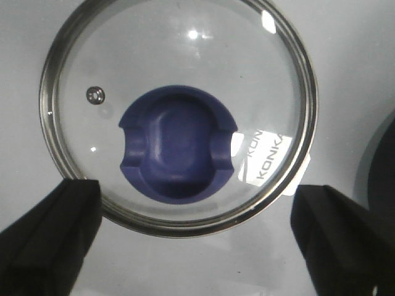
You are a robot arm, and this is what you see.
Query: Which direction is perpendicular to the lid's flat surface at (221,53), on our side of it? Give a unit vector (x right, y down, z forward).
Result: [0.05, 0.34, -0.94]
